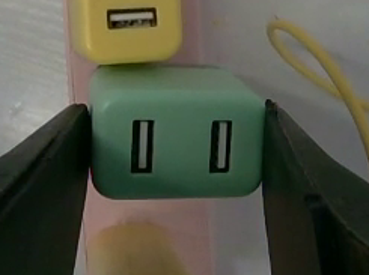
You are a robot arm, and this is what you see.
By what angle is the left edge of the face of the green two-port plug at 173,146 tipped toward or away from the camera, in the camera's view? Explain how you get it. Normal (right, down, forward): [0.08, 0.32, -0.94]
Result: 4 degrees toward the camera
